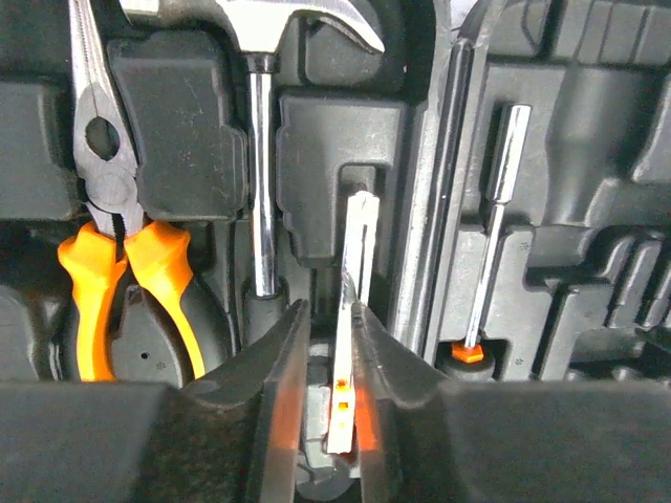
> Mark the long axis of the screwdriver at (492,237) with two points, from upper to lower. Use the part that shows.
(517,104) and (467,363)
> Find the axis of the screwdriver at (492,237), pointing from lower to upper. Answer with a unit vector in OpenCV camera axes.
x=0.03, y=-0.92, z=-0.38
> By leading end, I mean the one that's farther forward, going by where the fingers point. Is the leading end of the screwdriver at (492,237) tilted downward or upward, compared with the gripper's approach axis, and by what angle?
63 degrees up.
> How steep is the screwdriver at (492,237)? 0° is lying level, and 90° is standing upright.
1 degree.
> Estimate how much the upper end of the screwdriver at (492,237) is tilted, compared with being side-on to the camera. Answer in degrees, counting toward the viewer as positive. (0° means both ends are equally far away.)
20
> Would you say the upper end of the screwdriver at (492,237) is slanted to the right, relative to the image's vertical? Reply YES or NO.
YES
